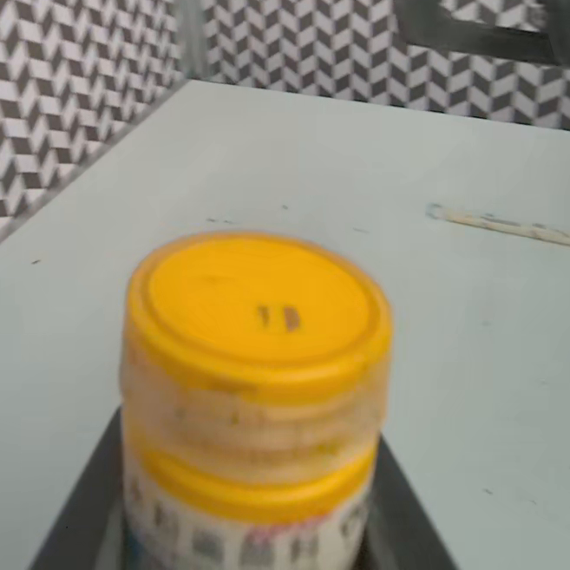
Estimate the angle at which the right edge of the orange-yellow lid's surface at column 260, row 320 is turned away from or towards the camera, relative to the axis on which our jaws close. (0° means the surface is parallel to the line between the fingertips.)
away by 3 degrees

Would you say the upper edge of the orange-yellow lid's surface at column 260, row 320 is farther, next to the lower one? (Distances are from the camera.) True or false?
true

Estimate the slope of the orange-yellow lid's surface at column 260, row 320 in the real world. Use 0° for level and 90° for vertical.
11 degrees

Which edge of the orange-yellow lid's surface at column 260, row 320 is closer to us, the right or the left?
left

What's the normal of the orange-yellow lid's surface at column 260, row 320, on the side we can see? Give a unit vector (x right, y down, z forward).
x=0.11, y=-0.79, z=-0.60

